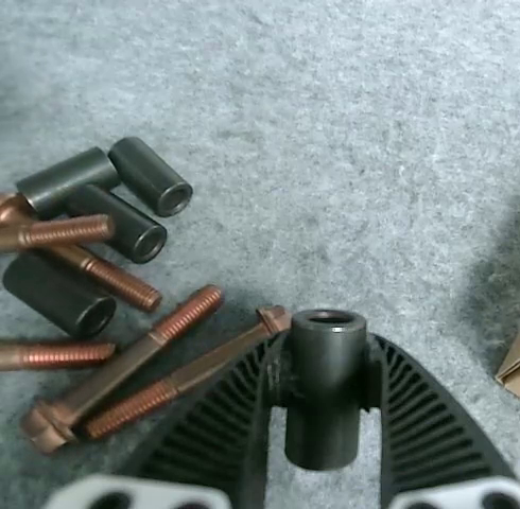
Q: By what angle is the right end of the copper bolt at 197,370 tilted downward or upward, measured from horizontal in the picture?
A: 31° upward
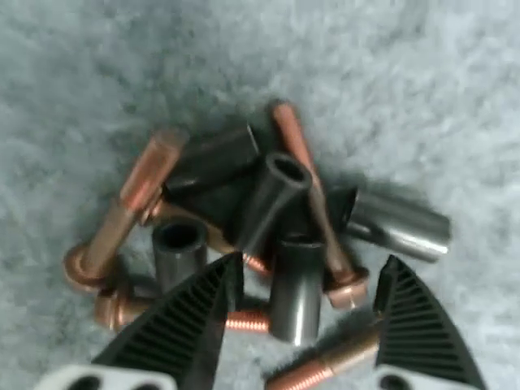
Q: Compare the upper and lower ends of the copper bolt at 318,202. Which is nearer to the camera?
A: the upper end
